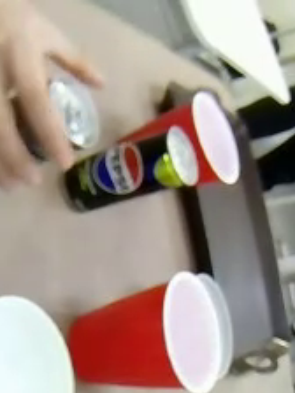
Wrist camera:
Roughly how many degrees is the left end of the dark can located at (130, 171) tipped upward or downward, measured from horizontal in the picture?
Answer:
17° downward
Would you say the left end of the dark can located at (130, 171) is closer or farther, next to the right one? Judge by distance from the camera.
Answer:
farther
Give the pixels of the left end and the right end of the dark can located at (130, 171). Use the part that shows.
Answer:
(65, 192) and (195, 152)
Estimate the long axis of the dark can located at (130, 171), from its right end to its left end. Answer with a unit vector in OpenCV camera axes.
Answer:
(-0.87, 0.25, 0.42)
